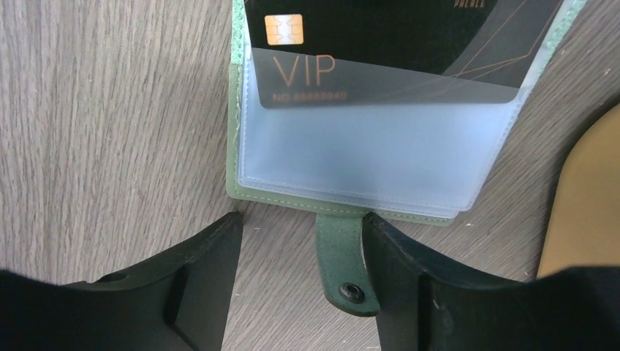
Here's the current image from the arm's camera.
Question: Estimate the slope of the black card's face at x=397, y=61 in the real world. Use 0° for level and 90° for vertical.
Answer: 4 degrees

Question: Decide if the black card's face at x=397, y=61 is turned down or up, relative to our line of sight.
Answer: down

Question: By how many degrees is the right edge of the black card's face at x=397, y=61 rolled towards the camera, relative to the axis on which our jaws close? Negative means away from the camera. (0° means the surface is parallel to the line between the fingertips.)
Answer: 2

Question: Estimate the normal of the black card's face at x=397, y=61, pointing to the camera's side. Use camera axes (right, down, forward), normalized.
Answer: (-0.03, 0.62, -0.79)

